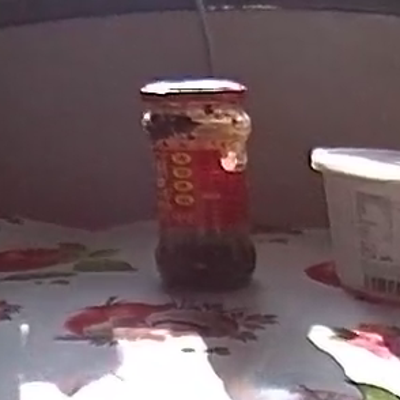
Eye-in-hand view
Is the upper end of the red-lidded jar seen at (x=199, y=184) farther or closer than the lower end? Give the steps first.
Ends: upper (x=186, y=77); lower (x=209, y=292)
Axis, lower to upper (right, down, forward): x=-0.07, y=-0.98, z=-0.19
Result: closer
